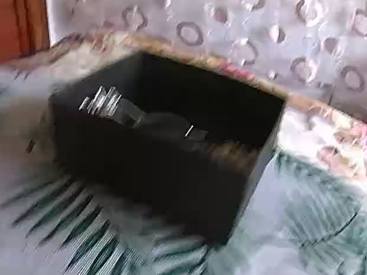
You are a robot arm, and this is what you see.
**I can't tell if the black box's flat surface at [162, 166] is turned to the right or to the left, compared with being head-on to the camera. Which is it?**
to the left

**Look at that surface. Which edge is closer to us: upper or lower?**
the upper edge

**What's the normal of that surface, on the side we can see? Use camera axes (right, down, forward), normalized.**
x=-0.40, y=0.41, z=-0.82

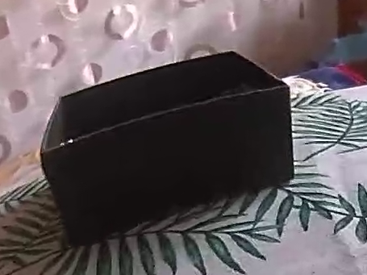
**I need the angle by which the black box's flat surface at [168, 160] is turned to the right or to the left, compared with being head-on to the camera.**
9° to the right

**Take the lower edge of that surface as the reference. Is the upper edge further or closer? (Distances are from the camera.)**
closer

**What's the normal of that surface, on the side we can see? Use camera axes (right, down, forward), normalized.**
x=0.16, y=0.32, z=-0.94

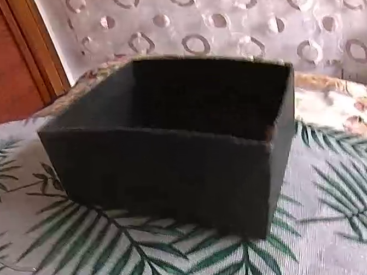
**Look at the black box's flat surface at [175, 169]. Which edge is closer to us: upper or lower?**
the upper edge

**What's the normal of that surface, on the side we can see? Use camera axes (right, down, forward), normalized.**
x=-0.35, y=0.50, z=-0.79

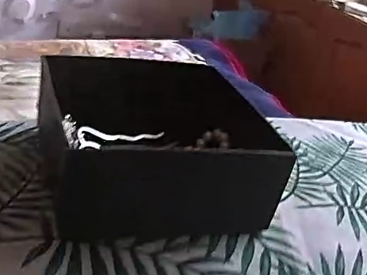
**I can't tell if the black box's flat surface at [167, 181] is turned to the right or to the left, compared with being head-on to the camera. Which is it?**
to the right

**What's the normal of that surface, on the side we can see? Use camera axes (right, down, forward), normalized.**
x=0.33, y=0.50, z=-0.80

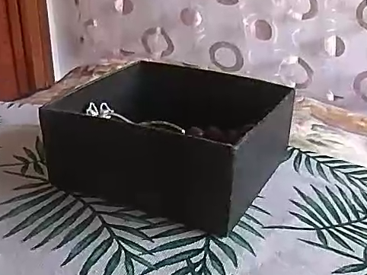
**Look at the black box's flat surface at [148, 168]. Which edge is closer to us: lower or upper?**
the upper edge

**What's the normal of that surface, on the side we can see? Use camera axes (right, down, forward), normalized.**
x=-0.44, y=0.36, z=-0.82

